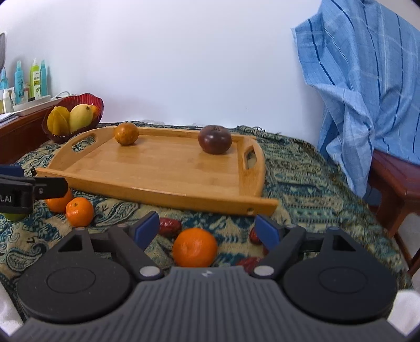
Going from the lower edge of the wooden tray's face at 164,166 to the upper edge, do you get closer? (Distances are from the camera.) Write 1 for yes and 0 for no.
0
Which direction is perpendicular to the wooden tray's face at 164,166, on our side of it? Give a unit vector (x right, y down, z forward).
[0.06, -0.88, -0.48]
